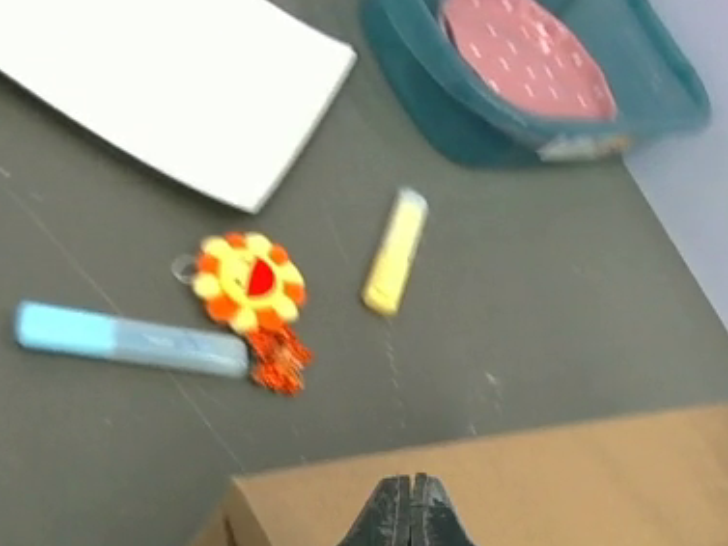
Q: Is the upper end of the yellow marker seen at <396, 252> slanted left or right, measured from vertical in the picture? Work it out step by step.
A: Ends: upper <416, 191>; lower <377, 312>
Result: right
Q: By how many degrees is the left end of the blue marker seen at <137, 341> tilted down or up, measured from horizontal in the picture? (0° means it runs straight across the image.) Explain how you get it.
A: Ends: left <14, 323>; right <250, 358>
Result: 8 degrees up
